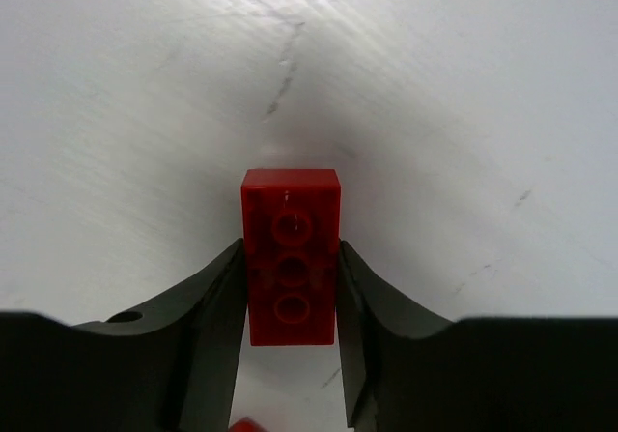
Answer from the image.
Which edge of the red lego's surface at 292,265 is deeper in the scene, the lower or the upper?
the lower edge

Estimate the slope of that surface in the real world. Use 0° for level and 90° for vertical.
2 degrees

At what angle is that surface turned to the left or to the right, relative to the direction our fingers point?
to the right by 2 degrees

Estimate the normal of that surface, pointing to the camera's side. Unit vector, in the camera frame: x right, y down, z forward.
x=0.03, y=0.35, z=-0.94

